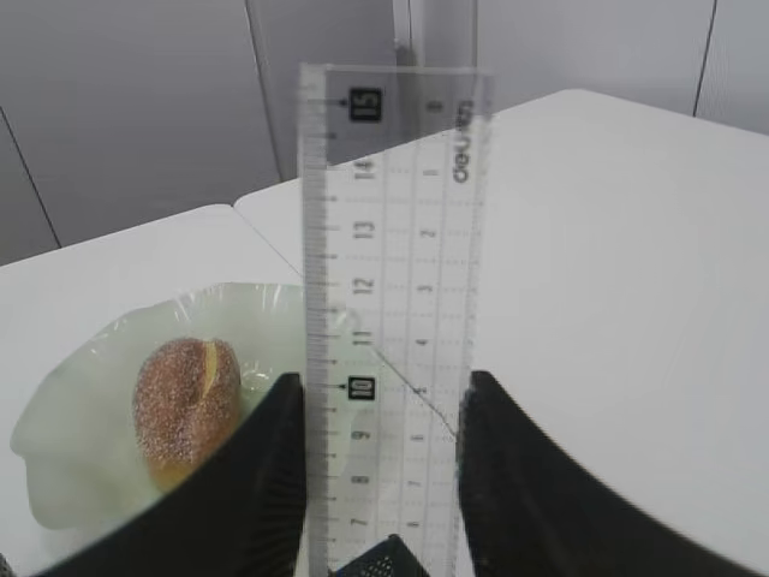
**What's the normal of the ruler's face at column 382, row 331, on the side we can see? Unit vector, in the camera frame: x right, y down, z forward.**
[0.03, 0.34, -0.94]

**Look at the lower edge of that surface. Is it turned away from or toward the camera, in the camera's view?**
away

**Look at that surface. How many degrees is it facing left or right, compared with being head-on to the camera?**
right by 1 degree

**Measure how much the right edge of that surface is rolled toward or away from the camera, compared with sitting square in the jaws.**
0 degrees

